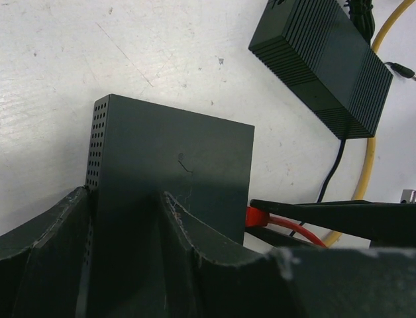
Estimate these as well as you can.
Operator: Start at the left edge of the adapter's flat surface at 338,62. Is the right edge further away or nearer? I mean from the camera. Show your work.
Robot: Normal (right, down, forward): [0.65, 0.03, -0.76]
Result: further away
